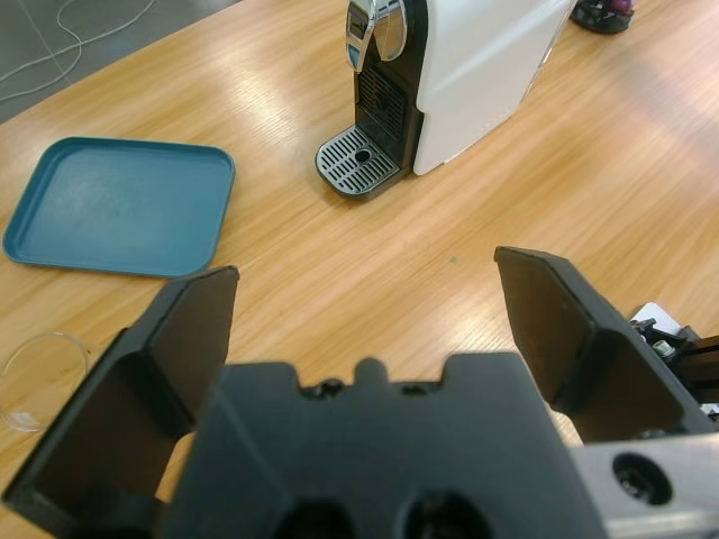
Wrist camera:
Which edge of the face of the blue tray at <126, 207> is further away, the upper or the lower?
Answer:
upper
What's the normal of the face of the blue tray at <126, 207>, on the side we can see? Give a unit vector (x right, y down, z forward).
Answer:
(0.01, -0.38, -0.93)
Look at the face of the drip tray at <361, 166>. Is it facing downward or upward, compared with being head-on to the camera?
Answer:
up
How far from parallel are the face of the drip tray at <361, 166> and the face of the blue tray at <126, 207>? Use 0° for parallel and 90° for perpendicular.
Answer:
1°
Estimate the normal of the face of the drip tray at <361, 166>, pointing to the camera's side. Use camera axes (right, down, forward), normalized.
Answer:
(0.02, -0.37, -0.93)
